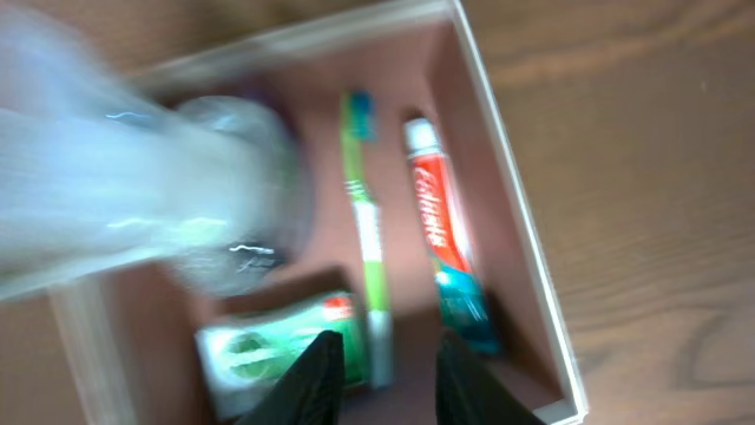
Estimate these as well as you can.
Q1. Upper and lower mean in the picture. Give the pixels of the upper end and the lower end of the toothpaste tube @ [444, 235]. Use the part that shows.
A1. [415, 119] and [475, 358]

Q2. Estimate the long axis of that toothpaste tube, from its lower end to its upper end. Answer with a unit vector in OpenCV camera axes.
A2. [-0.23, -0.97, 0.08]

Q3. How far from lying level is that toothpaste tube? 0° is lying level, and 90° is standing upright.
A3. 2 degrees

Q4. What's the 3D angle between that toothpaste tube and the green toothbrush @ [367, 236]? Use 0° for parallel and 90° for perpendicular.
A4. 5 degrees

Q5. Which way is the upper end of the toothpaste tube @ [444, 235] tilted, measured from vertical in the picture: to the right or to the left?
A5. Left

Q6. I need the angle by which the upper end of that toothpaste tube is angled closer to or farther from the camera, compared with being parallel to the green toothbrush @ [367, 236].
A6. 0 degrees

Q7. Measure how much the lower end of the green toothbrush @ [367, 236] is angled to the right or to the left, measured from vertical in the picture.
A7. Right by 9 degrees

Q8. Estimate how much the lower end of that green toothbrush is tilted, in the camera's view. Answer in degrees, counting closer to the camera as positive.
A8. 0

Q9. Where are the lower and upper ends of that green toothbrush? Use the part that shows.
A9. [390, 385] and [345, 93]

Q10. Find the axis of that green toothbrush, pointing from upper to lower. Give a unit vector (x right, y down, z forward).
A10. [0.15, 0.99, -0.06]

